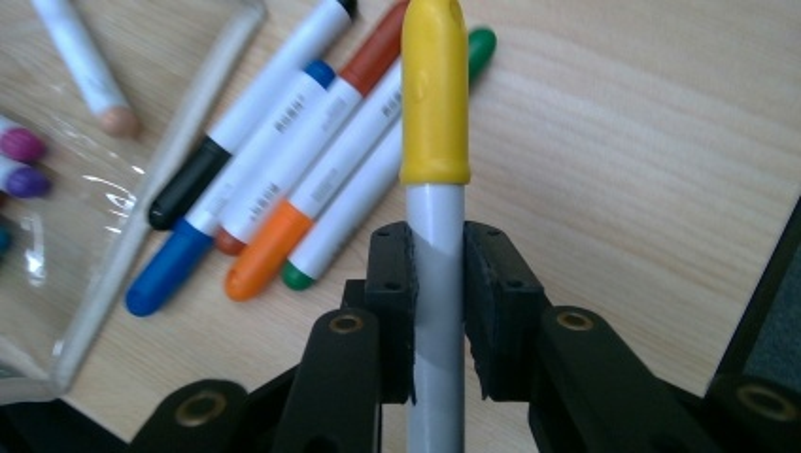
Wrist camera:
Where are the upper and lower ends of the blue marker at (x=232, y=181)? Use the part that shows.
(x=324, y=62) and (x=132, y=313)
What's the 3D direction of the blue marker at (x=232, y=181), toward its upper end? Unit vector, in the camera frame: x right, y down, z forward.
[0.61, -0.80, 0.00]
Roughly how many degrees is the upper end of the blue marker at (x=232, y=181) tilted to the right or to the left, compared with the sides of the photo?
37 degrees to the right
